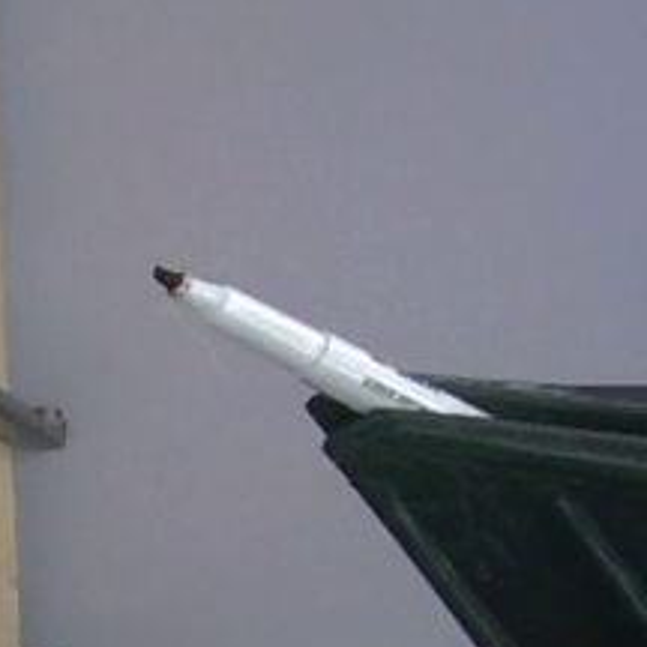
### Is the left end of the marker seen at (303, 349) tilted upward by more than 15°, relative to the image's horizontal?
Yes.

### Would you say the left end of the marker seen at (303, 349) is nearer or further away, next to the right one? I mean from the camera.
Nearer.

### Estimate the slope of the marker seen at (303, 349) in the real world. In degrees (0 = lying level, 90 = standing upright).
40°.

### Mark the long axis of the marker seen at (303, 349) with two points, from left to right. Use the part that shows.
(151, 275) and (472, 431)

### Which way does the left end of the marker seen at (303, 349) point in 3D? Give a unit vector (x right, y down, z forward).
(-0.73, -0.46, -0.50)

